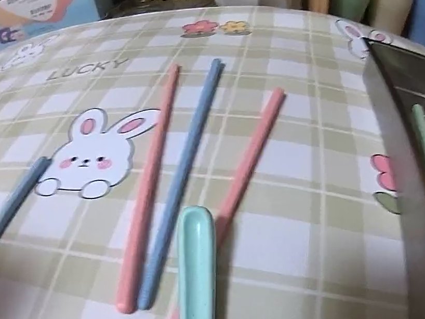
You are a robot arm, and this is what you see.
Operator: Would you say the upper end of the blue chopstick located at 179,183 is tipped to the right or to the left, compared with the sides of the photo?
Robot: To the right
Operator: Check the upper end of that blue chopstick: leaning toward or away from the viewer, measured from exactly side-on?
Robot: Away from the viewer
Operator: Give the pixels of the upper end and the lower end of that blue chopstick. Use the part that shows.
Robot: 219,58 and 143,309
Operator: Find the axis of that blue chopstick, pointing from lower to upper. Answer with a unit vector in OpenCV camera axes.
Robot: [0.16, -0.69, 0.71]
